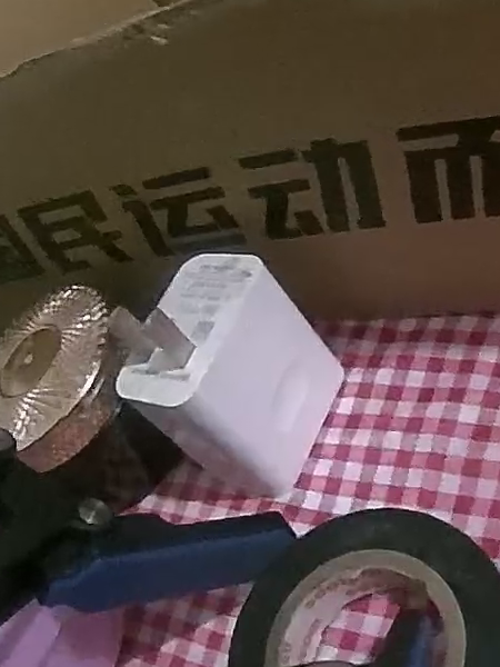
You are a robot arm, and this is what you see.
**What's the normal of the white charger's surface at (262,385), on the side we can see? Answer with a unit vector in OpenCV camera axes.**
[0.73, 0.09, -0.68]

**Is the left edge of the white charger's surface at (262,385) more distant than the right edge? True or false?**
false

